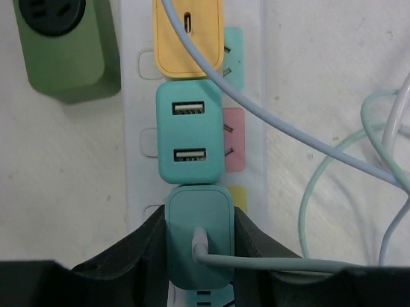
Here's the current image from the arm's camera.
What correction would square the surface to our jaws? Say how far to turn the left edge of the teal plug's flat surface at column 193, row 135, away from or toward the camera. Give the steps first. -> Normal (right, down, forward): [0.04, -0.05, -1.00]
Line between the fingertips: [1.00, 0.00, 0.00]
Result: Turn it away from the camera by 2 deg
